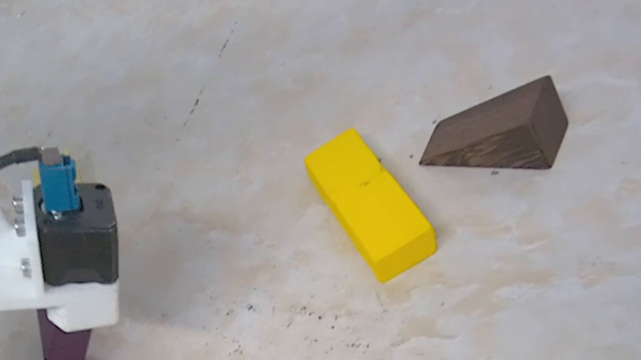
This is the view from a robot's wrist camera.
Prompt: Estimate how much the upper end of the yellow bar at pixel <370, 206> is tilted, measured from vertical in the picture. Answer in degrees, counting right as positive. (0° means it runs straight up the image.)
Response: -34

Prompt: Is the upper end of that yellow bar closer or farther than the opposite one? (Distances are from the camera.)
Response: Farther

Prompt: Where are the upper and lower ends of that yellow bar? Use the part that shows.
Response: <324, 138> and <414, 271>

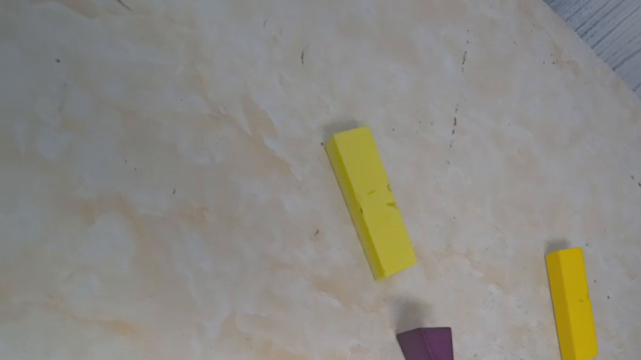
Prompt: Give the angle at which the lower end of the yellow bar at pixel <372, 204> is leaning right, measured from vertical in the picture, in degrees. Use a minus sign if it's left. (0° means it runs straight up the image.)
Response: 19

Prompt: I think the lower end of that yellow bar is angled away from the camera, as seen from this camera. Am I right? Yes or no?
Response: No

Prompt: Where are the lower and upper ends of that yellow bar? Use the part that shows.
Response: <395, 273> and <345, 128>

